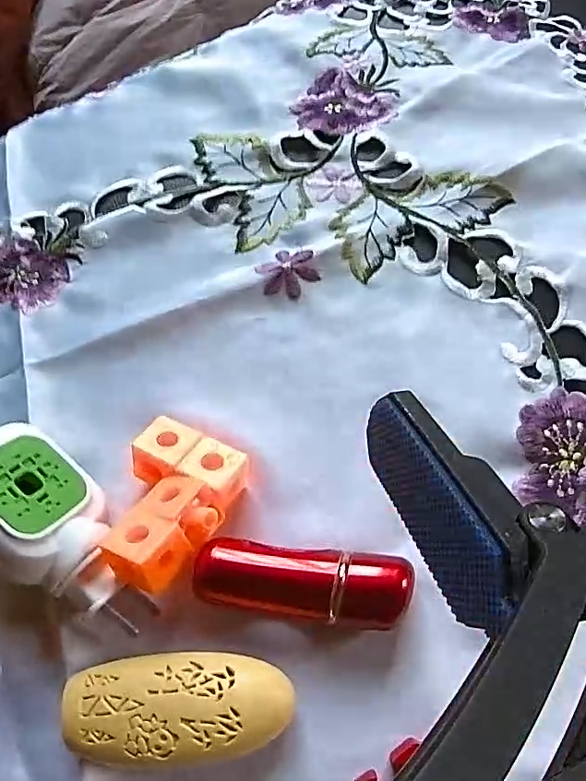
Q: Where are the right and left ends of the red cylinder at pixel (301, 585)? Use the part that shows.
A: (410, 594) and (192, 567)
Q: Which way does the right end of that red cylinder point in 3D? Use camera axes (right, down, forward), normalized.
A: (0.97, 0.06, -0.23)
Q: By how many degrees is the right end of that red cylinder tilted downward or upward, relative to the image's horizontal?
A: 7 degrees down
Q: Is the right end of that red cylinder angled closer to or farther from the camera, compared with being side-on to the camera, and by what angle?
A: 10 degrees closer
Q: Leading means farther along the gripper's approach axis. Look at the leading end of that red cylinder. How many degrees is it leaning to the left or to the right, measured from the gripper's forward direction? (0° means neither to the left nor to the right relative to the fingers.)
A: 61 degrees left
